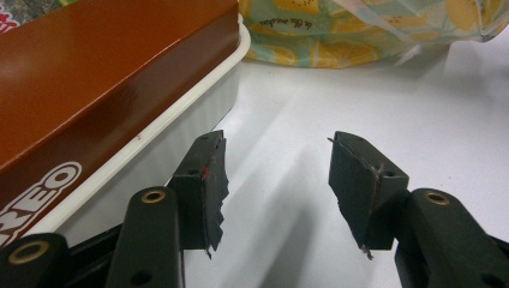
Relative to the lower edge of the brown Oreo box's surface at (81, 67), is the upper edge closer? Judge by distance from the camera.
No.

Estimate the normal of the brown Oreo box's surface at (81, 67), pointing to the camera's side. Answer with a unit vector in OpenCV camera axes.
(0.10, -0.58, -0.81)

